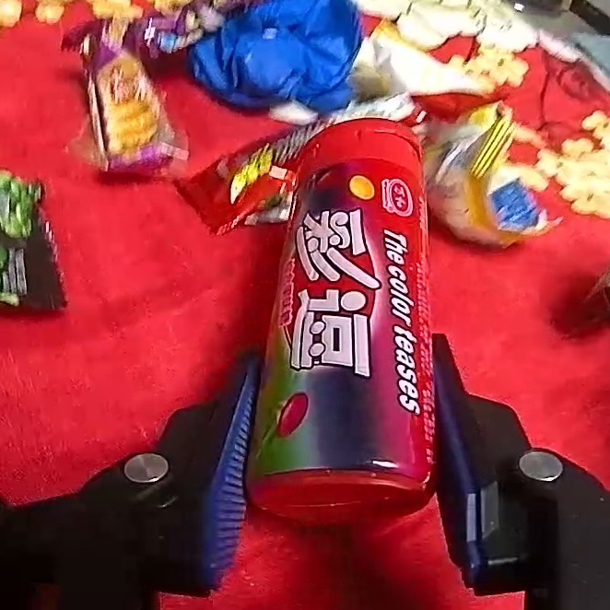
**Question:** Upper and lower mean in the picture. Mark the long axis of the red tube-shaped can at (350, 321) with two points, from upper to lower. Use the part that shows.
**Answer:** (365, 118) and (333, 523)

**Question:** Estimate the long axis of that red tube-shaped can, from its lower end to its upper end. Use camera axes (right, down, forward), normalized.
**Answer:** x=0.11, y=-0.81, z=0.57

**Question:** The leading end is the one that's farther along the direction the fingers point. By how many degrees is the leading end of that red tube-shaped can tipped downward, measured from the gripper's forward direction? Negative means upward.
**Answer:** -32

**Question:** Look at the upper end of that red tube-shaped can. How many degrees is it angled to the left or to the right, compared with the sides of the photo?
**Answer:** 4 degrees to the right

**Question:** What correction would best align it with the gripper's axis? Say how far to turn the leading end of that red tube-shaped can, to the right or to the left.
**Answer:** turn it 6 degrees to the left

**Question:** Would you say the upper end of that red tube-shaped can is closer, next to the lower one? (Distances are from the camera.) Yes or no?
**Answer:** no

